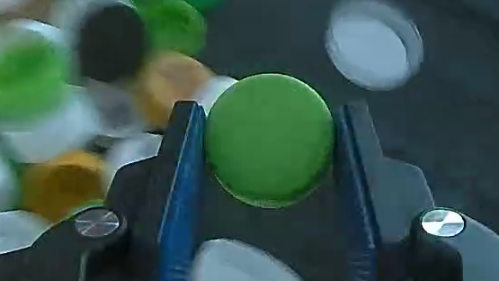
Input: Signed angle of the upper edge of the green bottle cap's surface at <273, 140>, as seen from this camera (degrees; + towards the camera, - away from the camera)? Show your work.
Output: Normal (right, down, forward): (-0.07, -0.10, -0.99)
Result: -6
